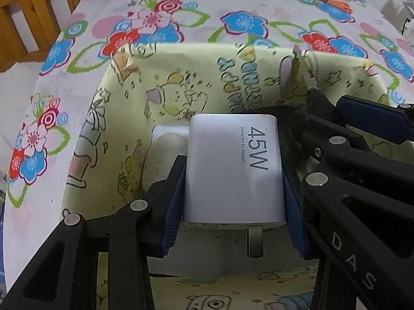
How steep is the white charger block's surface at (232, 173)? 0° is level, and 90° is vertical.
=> 7 degrees
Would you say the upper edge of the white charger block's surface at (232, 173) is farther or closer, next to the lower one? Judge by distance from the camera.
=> farther
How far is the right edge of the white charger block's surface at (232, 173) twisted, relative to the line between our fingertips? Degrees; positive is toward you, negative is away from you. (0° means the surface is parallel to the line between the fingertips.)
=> 1
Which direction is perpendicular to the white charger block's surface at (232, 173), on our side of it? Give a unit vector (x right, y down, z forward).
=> [-0.10, -0.36, -0.93]
